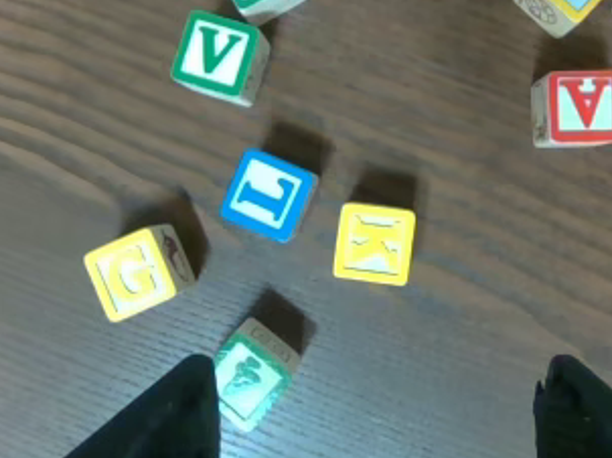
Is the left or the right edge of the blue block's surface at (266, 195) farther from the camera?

The left edge

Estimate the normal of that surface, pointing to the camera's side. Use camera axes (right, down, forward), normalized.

[-0.11, 0.05, -0.99]

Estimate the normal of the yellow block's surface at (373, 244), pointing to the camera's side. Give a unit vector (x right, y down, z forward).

[-0.12, 0.07, -0.99]

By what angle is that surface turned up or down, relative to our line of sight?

Down by 6°

